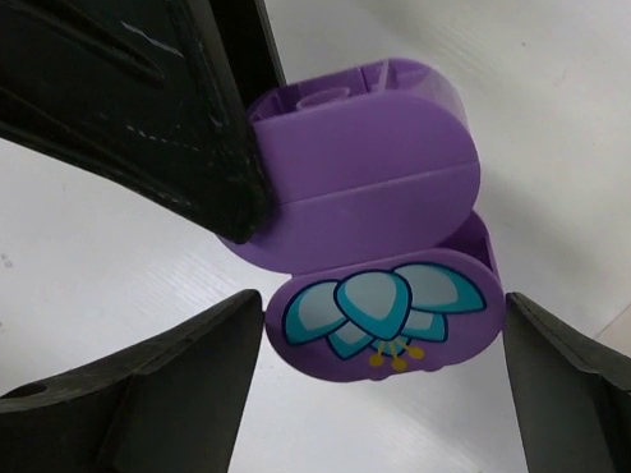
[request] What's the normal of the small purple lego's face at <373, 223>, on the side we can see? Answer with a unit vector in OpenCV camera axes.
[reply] [-0.08, 0.57, -0.82]
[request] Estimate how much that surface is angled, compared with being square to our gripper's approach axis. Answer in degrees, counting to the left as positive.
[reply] -4
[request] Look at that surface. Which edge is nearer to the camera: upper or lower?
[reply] the upper edge
